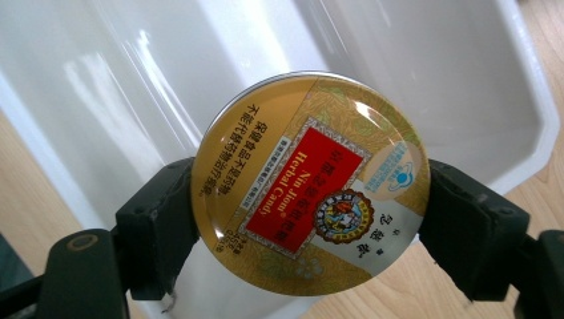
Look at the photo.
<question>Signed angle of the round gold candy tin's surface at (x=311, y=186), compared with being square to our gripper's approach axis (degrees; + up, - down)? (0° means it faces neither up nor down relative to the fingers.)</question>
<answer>-1</answer>
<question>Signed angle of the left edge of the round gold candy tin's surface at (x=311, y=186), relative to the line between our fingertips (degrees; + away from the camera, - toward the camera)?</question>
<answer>0</answer>
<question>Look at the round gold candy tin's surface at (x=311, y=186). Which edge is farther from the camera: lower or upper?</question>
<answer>lower</answer>
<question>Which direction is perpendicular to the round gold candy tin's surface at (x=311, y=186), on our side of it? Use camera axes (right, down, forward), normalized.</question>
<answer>[0.01, 0.31, -0.95]</answer>
